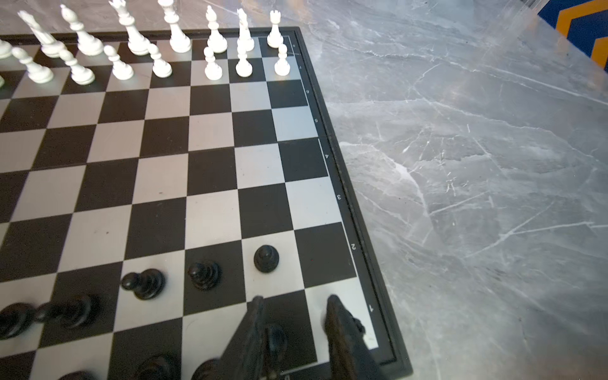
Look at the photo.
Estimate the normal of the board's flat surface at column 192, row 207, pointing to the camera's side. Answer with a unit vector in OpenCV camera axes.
(0.11, -0.45, -0.89)

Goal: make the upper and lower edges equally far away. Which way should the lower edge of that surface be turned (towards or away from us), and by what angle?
turn it away from us by 24°

